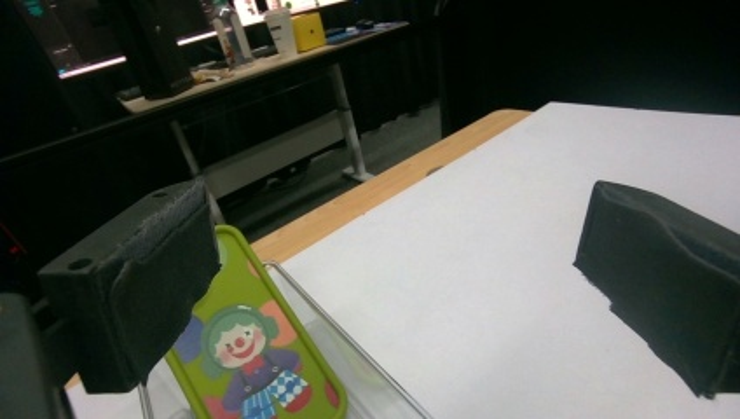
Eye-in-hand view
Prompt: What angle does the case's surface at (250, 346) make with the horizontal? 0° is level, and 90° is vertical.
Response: 37°

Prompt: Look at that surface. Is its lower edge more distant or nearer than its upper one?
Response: nearer

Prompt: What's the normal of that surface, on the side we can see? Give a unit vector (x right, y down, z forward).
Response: x=0.19, y=-0.49, z=-0.85

